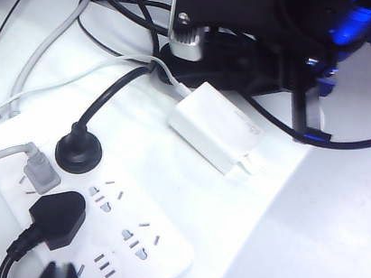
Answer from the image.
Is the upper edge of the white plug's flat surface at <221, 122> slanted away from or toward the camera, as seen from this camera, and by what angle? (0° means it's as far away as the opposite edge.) Away by 25°.
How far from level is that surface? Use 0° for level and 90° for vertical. 14°.
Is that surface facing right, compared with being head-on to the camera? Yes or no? Yes.
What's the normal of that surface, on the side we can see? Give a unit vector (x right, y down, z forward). x=0.22, y=-0.37, z=-0.90
